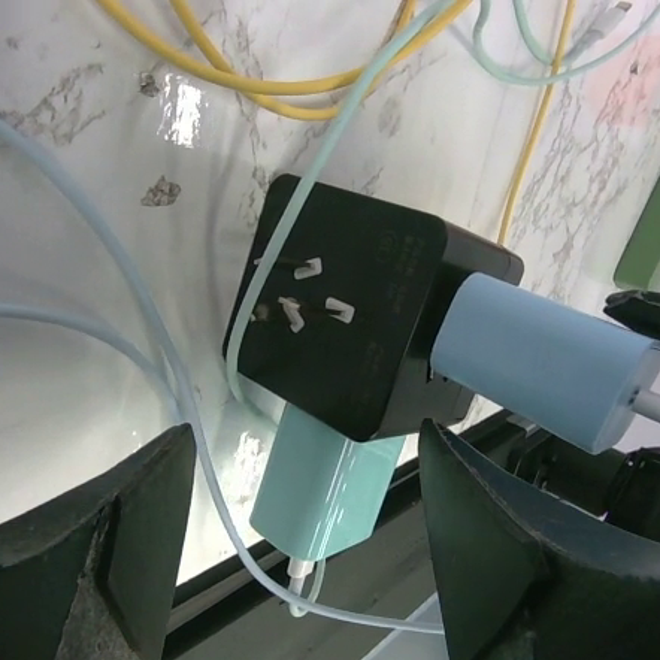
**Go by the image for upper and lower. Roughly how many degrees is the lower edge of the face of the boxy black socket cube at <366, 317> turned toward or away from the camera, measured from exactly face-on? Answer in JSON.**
{"direction": "toward", "degrees": 4}

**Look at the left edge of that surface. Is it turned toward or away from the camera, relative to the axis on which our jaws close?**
Away

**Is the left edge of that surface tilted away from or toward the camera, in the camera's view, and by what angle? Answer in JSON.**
{"direction": "away", "degrees": 31}

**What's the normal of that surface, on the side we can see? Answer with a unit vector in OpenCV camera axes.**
[-0.57, -0.04, -0.82]

